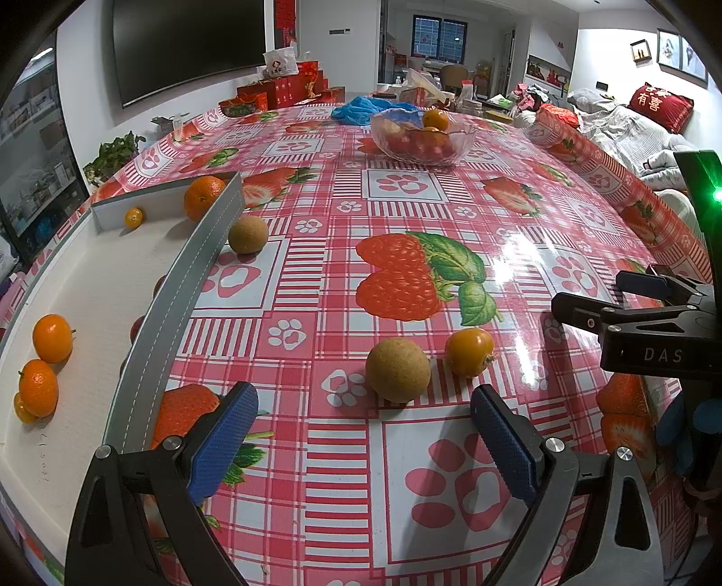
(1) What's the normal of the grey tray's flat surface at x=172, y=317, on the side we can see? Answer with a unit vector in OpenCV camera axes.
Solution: (0.99, 0.07, 0.09)
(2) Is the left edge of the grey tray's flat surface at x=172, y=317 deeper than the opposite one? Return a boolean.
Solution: false
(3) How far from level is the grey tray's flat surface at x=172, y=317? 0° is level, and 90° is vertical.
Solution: 84 degrees
